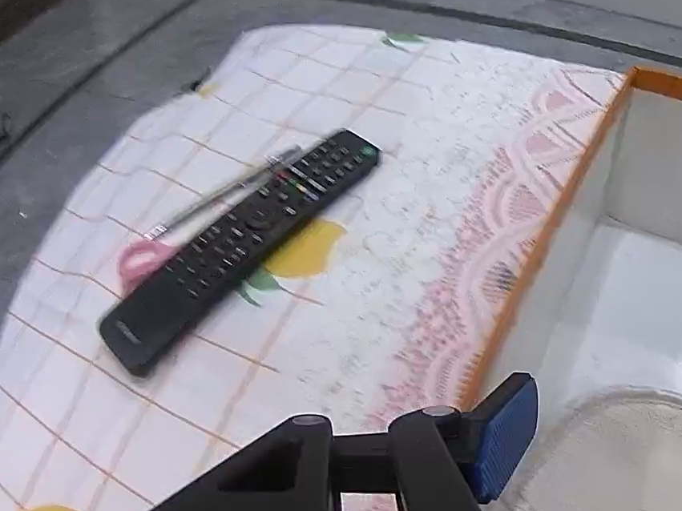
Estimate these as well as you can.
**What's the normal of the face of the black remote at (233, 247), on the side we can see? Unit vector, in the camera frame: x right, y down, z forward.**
x=-0.03, y=-0.63, z=-0.78

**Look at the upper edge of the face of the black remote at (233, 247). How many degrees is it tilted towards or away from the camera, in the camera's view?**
away by 40°

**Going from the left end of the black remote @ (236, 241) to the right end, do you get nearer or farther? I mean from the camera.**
farther

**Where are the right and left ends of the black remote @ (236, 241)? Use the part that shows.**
(367, 131) and (118, 362)

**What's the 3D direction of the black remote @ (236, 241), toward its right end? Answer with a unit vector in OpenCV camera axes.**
x=0.63, y=-0.61, z=0.48

